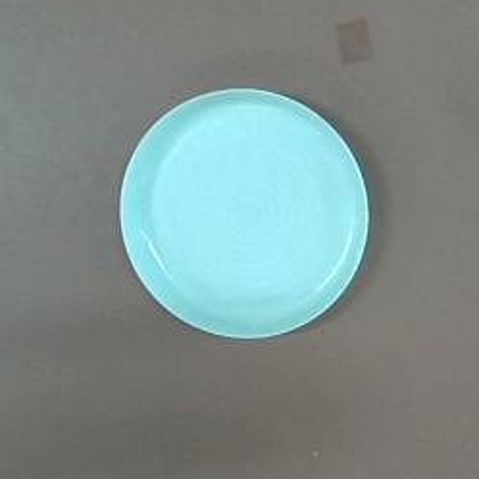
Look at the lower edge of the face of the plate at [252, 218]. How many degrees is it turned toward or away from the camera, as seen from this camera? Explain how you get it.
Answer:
Normal (right, down, forward): (-0.22, 0.10, -0.97)
Result: Away by 5 degrees
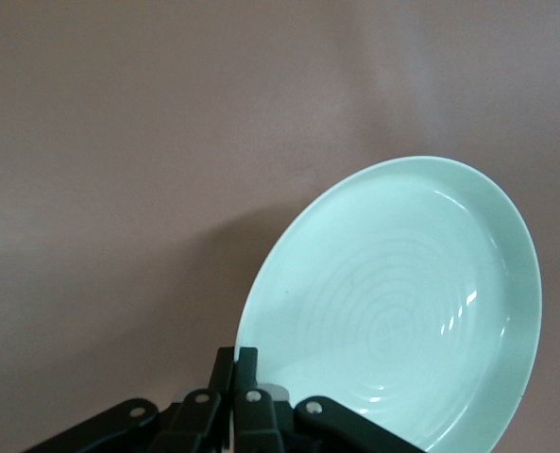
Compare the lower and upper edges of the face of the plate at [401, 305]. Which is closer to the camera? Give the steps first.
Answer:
Normal (right, down, forward): (0.33, 0.16, -0.93)
Result: Upper
